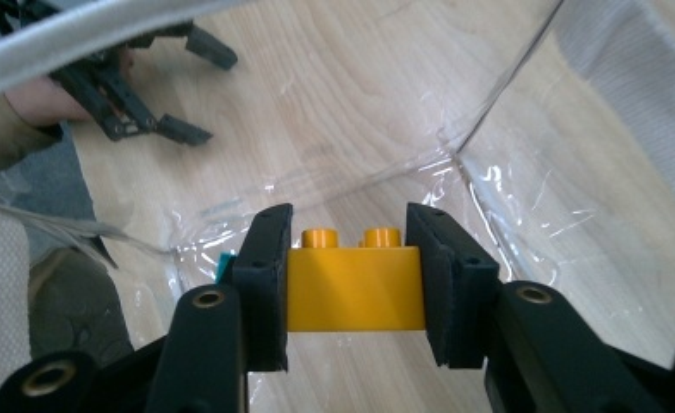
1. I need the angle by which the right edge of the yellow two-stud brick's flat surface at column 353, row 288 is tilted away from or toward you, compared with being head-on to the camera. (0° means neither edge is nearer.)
Away from me by 3°.
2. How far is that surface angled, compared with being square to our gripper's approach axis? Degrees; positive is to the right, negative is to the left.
-3
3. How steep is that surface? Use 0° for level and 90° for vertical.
8°.
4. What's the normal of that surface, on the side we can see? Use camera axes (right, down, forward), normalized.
(0.02, -0.16, -0.99)
